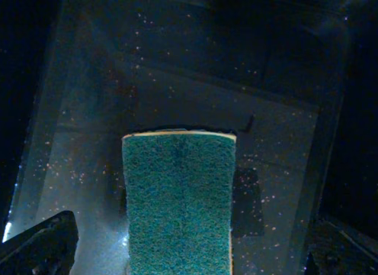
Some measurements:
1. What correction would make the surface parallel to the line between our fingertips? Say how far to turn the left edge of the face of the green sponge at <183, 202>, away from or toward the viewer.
turn it 2 degrees away from the viewer
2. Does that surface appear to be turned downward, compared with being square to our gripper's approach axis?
no
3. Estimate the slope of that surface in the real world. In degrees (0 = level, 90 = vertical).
1 degree
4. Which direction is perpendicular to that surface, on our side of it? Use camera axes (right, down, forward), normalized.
(0.02, 0.02, -1.00)
